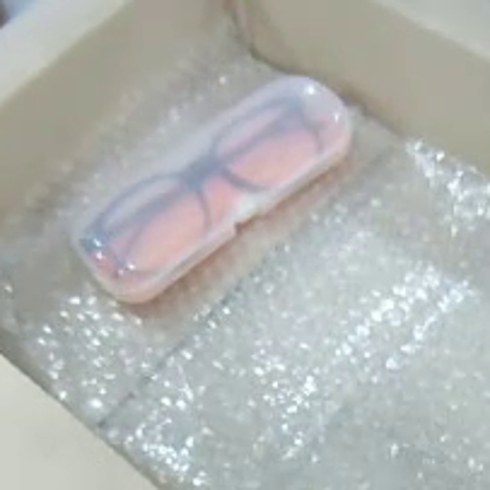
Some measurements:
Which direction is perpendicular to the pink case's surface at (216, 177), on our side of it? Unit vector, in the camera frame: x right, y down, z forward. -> [-0.02, -0.47, -0.88]
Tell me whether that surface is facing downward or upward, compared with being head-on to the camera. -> up
